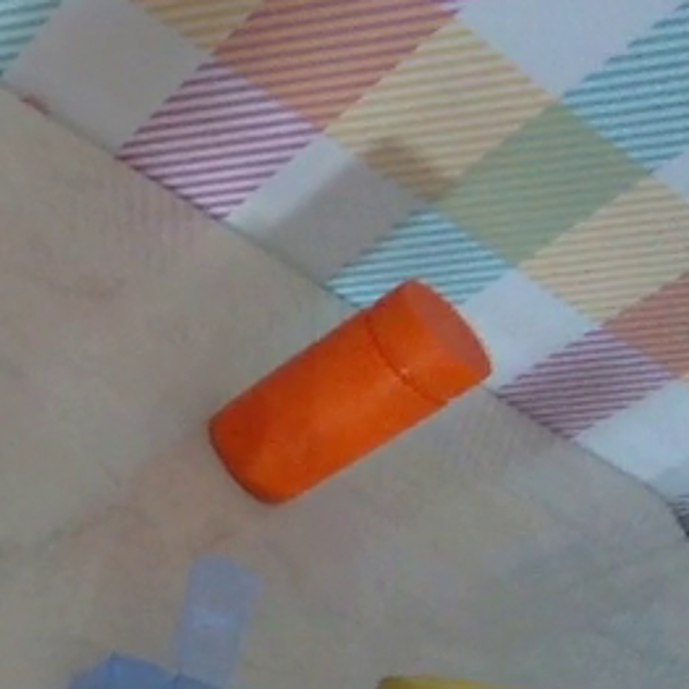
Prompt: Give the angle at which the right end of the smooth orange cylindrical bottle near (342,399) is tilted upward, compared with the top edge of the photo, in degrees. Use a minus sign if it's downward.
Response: 34

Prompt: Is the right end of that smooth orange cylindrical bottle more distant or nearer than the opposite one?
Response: nearer

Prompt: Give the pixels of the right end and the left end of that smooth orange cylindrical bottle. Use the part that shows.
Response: (462,319) and (230,473)

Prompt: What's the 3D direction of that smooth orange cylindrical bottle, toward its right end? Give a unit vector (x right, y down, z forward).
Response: x=0.74, y=-0.58, z=-0.35

